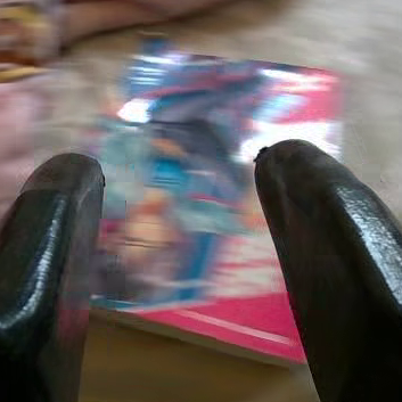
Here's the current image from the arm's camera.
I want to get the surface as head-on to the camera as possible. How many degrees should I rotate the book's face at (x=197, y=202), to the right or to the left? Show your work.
Normal (right, down, forward): x=0.03, y=-0.60, z=-0.80
Result: Turn it left by 2 deg
